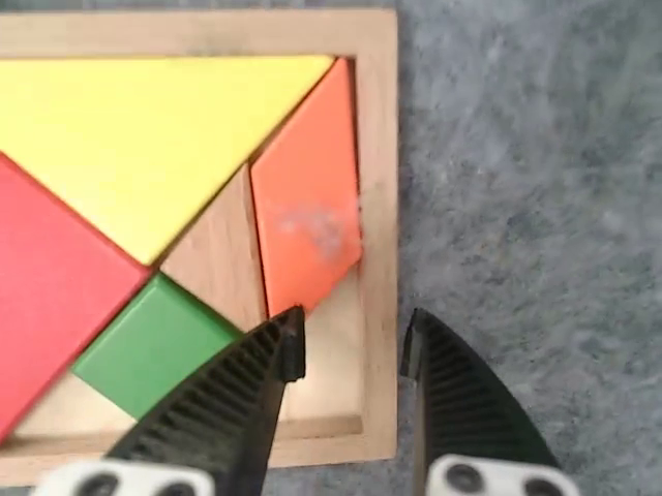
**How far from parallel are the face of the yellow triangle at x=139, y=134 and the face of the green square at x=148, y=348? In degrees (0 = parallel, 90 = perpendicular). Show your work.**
Normal (right, down, forward): (0.06, 0.24, -0.97)
Other normal: (0.06, 0.21, -0.98)
Result: 2°.

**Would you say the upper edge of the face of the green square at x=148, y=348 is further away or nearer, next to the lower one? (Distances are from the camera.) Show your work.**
Normal (right, down, forward): (0.06, 0.21, -0.98)
Result: Nearer.

